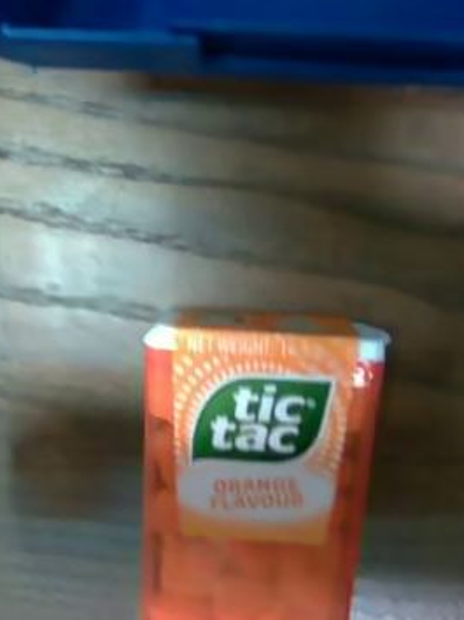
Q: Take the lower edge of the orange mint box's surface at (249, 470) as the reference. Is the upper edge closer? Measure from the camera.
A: yep
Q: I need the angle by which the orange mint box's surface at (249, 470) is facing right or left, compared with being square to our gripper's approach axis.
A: 2 degrees right
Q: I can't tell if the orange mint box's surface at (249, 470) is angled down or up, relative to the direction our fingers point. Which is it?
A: up
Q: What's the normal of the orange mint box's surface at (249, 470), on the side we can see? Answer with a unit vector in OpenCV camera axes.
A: x=-0.02, y=0.19, z=-0.98
